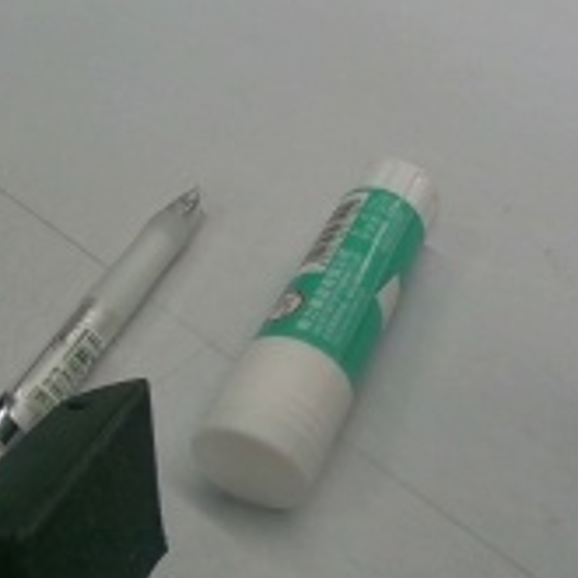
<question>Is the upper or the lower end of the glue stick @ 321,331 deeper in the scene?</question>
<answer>upper</answer>
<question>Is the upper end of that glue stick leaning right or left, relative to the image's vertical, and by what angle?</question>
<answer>28 degrees right</answer>
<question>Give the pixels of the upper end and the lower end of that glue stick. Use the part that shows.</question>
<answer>409,164 and 235,495</answer>
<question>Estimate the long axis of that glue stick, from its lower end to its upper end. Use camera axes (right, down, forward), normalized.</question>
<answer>(0.39, -0.66, 0.64)</answer>
